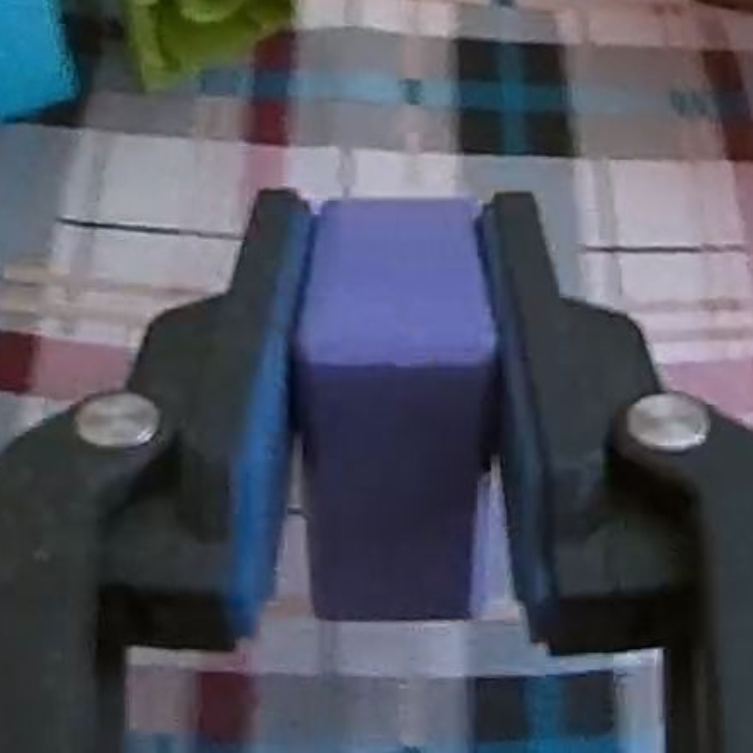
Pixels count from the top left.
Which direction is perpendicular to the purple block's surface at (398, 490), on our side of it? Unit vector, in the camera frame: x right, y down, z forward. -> [0.02, 0.67, -0.74]
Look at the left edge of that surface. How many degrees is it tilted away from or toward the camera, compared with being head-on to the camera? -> Toward the camera by 3°.
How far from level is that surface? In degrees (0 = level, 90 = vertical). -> 62°.
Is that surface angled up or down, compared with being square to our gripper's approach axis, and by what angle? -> Down by 4°.
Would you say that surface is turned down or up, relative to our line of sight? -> Down.
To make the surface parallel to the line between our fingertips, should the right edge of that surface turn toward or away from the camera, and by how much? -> Turn it toward the camera by 1°.
